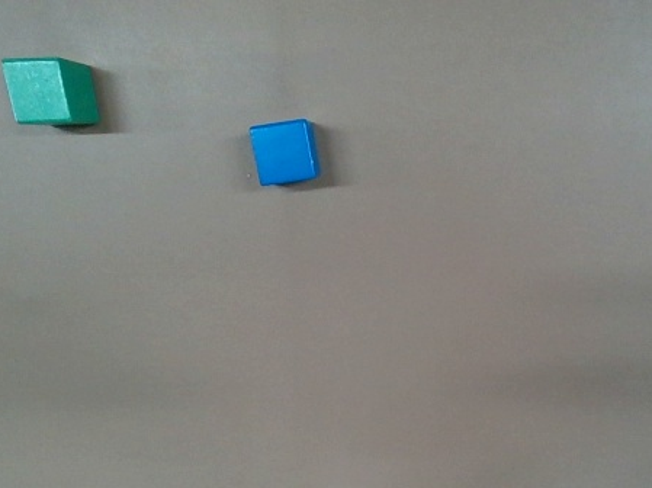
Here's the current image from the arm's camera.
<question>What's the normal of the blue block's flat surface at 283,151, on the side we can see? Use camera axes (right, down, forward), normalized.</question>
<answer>[-0.13, 0.15, -0.98]</answer>
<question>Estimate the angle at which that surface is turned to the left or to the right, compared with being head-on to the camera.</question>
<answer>to the left by 11°</answer>
